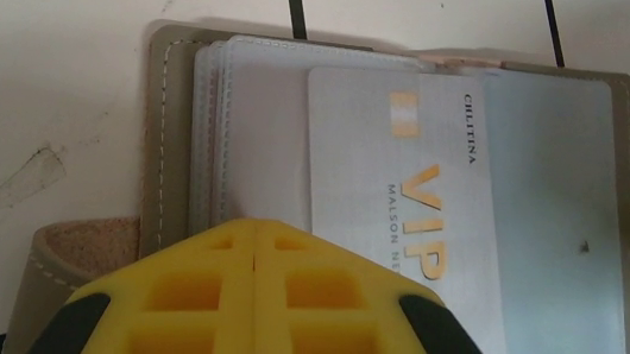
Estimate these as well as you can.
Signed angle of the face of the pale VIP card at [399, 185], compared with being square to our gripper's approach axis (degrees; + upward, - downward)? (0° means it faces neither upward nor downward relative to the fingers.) 35
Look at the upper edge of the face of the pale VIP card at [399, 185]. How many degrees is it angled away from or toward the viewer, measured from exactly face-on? toward by 4°
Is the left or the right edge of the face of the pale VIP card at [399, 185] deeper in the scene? right
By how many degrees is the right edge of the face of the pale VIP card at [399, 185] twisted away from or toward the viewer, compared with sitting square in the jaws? away by 23°
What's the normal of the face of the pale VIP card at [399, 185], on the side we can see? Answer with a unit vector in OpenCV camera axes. [0.50, 0.05, -0.86]
